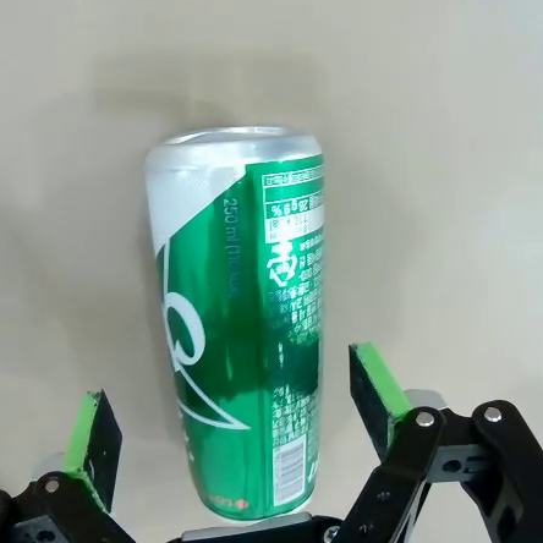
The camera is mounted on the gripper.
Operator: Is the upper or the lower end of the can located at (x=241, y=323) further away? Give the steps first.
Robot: Ends: upper (x=225, y=128); lower (x=255, y=519)
Axis, lower to upper (right, down, forward): x=-0.05, y=-0.95, z=-0.30
Result: the lower end
